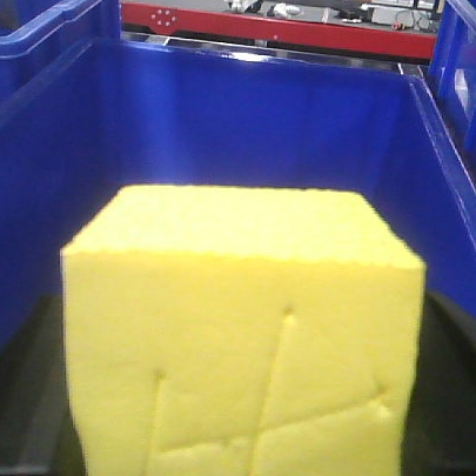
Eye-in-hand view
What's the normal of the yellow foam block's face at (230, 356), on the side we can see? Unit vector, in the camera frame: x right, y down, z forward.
(0.08, 0.38, -0.92)
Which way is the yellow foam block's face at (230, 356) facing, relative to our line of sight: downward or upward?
downward
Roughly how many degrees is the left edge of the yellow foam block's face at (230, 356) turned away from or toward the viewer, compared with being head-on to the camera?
5° toward the viewer
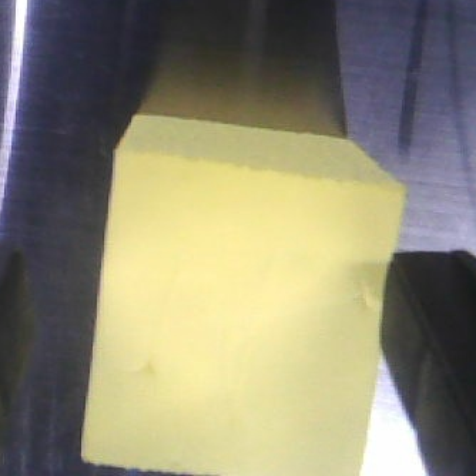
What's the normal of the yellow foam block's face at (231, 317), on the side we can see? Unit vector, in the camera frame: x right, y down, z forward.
(0.02, 0.31, -0.95)
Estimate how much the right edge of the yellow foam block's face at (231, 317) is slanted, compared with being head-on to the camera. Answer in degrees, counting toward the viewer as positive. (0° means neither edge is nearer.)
-1
